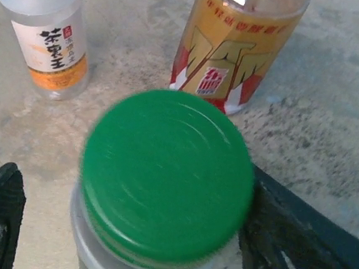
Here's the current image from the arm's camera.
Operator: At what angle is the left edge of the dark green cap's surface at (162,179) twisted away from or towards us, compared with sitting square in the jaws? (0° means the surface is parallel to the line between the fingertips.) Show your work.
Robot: Normal (right, down, forward): [0.11, -0.40, -0.91]
Line between the fingertips: [0.99, -0.02, 0.15]
Result: Away from us by 1 degree.
